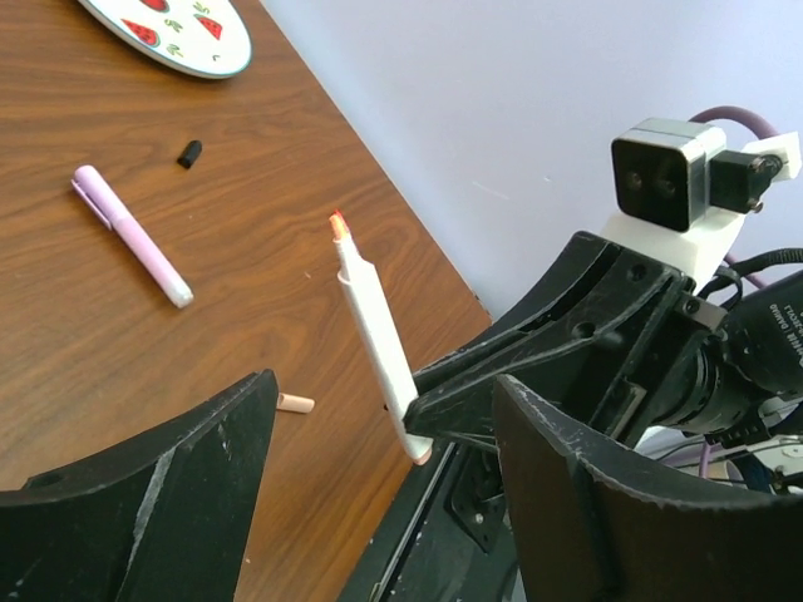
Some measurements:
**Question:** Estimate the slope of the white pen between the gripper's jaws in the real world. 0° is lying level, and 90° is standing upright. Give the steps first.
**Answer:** Ends: upper <339, 212>; lower <419, 464>
Axis, lower to upper (right, down, forward): x=-0.23, y=-0.85, z=-0.47
Up: x=0.70, y=-0.46, z=-0.54
Result: 29°.

